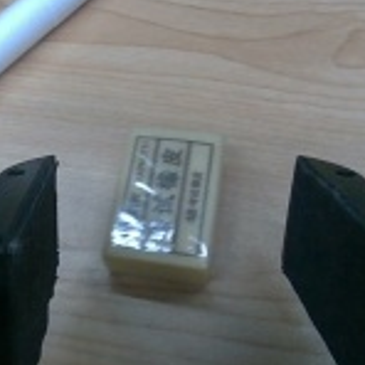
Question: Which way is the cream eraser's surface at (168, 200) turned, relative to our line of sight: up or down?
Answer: Up.

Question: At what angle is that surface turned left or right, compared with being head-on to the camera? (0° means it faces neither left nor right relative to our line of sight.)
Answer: Left by 2°.

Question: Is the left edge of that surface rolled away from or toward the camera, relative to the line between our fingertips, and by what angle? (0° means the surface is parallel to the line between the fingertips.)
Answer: Away by 7°.

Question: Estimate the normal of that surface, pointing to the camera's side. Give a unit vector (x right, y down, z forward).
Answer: [-0.01, -0.45, -0.89]

